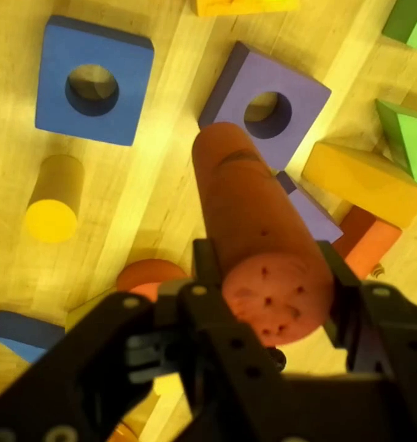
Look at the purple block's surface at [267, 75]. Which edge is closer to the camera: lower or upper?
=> Upper.
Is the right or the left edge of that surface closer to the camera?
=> Left.
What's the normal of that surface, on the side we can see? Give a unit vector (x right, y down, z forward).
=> (0.16, 0.55, -0.82)
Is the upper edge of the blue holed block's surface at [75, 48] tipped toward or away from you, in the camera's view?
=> Toward.
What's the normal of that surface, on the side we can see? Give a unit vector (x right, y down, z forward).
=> (0.17, 0.55, -0.82)
